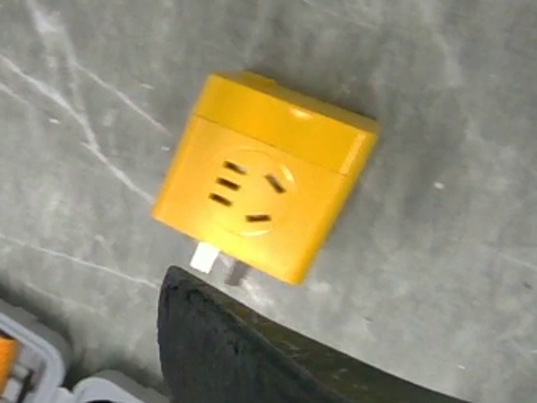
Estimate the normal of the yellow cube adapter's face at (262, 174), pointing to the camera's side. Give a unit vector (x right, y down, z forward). (-0.16, 0.15, -0.97)
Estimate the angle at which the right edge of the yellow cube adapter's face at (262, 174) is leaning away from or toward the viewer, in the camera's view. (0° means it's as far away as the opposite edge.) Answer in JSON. {"direction": "toward", "degrees": 10}
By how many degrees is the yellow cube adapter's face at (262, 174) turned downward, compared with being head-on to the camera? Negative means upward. 7
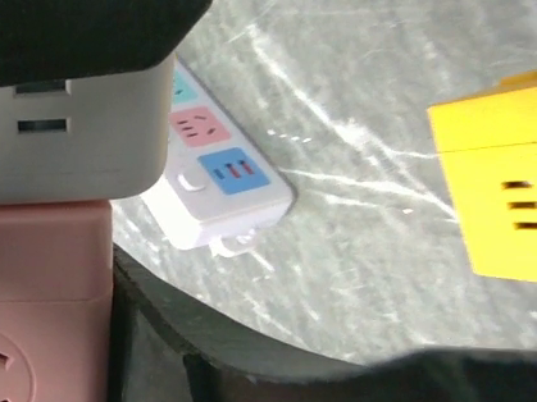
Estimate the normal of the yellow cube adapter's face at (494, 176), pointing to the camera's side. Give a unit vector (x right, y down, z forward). (-0.79, 0.27, -0.55)
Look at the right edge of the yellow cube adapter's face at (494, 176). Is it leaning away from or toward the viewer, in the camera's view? toward
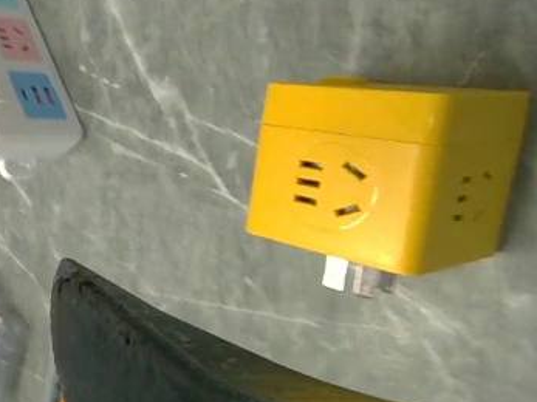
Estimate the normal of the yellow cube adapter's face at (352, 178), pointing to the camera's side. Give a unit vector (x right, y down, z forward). (-0.54, 0.08, -0.84)
